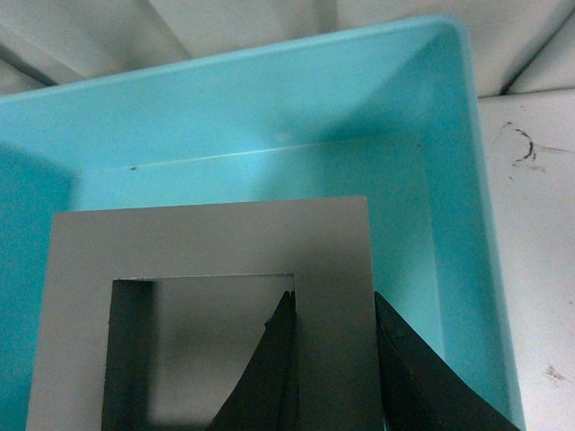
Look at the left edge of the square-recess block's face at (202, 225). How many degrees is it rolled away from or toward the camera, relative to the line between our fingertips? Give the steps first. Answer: Normal (right, down, forward): (-0.08, -0.21, -0.97)
Line between the fingertips: (1.00, 0.02, 0.00)
Result: away by 5°
